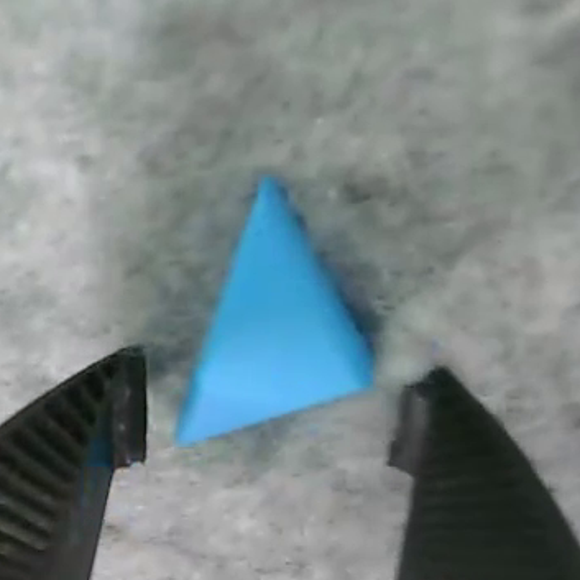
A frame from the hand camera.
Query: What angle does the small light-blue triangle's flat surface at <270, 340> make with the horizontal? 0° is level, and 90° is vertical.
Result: 4 deg.
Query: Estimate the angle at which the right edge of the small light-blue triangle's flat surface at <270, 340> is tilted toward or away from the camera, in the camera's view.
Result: Toward the camera by 2 deg.
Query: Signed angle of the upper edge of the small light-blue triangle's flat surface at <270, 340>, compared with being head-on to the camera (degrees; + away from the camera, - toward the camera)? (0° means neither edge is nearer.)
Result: -37
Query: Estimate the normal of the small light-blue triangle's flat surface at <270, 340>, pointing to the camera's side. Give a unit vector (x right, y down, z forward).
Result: (0.00, 0.54, -0.84)
